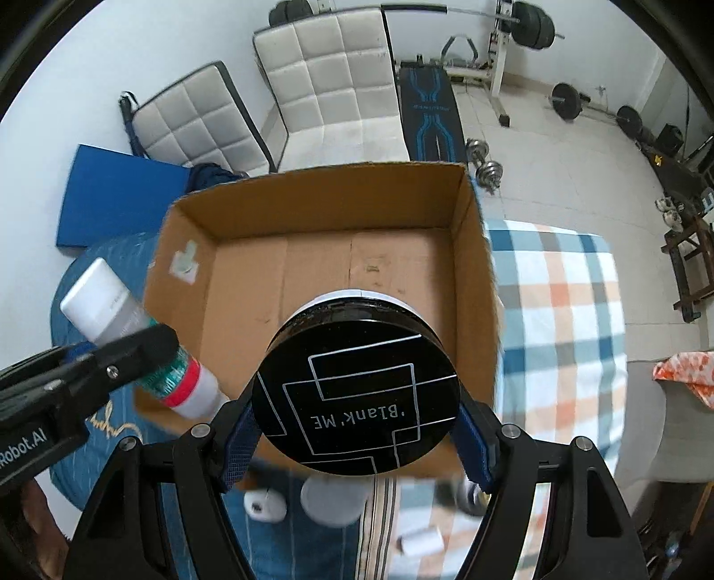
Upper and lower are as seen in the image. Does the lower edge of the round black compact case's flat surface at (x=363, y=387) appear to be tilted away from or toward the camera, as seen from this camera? away from the camera
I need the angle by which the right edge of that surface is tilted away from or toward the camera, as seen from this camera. away from the camera by 1°
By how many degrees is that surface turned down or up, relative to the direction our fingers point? down by 1°
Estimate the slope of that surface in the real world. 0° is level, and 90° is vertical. 31°
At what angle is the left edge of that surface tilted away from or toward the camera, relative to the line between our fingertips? away from the camera by 1°
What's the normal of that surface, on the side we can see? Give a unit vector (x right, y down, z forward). (0.00, 0.22, -0.98)
